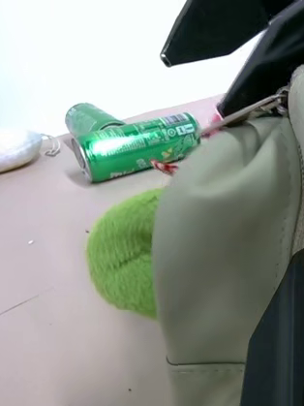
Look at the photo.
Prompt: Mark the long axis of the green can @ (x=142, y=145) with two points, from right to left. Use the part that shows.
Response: (x=199, y=129) and (x=79, y=163)

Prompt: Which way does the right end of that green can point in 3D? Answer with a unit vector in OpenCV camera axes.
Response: (0.89, -0.36, 0.27)

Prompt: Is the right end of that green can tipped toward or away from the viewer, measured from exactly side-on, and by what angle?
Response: away by 18°

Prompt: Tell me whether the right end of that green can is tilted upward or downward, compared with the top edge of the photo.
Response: up

